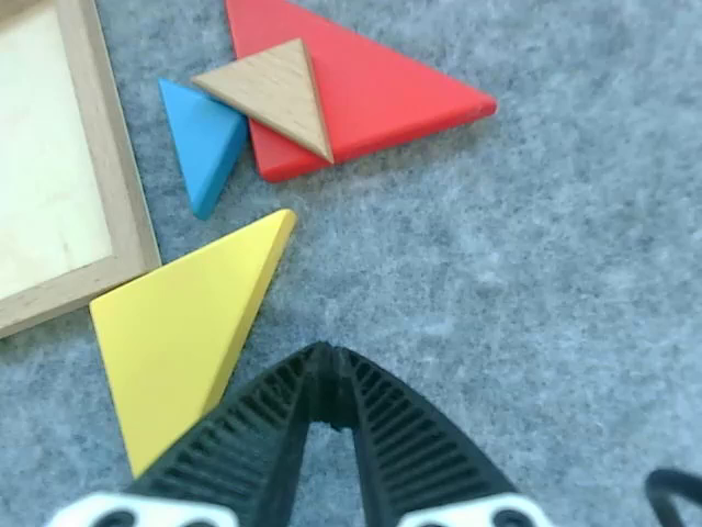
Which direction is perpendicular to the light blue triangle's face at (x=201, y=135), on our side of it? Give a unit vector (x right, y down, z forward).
x=-0.25, y=-0.16, z=-0.96
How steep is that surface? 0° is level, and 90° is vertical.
1°
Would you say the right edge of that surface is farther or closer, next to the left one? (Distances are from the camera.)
closer
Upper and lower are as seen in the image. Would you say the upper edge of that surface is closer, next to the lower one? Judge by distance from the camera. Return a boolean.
false
